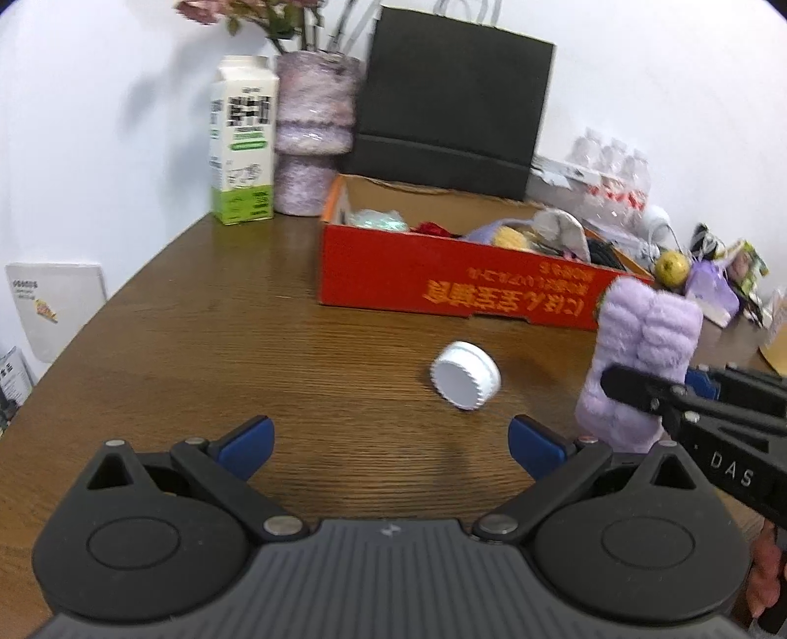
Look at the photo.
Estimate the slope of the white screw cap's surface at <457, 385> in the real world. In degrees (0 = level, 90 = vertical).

84°.

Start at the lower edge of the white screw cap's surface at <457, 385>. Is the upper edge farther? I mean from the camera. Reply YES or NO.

NO

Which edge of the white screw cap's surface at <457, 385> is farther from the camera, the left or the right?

Left.

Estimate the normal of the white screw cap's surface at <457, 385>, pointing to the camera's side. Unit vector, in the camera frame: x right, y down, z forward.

(-0.68, 0.40, -0.62)

